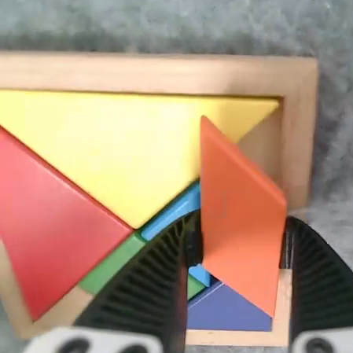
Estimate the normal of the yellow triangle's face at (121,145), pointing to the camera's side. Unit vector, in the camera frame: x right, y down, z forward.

(-0.23, 0.46, -0.86)

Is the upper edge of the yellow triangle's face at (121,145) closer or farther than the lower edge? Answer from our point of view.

closer

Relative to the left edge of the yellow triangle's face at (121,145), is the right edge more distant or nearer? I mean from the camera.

nearer

